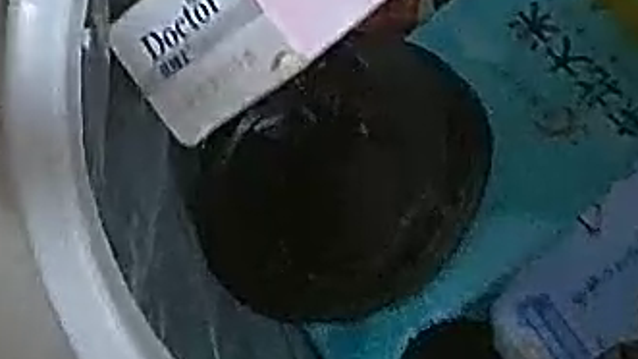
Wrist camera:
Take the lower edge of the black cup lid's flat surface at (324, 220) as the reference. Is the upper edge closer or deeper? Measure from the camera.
closer
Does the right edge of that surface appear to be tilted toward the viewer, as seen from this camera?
yes
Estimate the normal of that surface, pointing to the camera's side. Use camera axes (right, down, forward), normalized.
x=-0.23, y=0.22, z=-0.95
